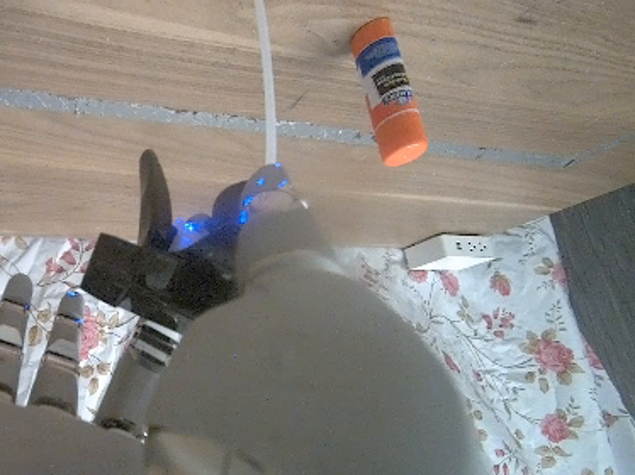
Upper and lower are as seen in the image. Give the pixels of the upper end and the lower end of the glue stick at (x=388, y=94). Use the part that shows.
(x=366, y=24) and (x=409, y=161)
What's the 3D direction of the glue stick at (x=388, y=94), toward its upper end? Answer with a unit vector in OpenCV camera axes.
[-0.25, -0.92, 0.31]
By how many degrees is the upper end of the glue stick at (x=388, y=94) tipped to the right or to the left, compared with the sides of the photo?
Left by 17°
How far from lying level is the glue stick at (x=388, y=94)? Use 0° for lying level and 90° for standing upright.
89°
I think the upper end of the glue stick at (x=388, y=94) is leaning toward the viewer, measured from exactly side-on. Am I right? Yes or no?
No
